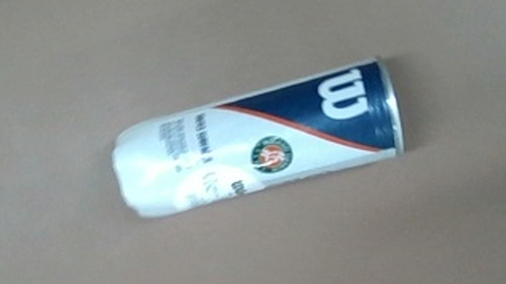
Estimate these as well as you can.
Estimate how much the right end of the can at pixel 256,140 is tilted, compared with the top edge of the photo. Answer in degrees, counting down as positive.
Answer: -17
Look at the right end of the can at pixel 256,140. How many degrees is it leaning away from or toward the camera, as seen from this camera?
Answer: 7 degrees toward the camera
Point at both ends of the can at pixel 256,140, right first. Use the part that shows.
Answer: 395,98 and 118,183
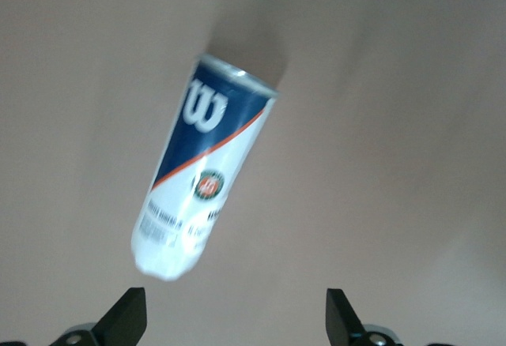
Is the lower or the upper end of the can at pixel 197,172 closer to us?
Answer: the upper end
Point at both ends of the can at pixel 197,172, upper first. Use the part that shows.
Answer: 240,69 and 153,276
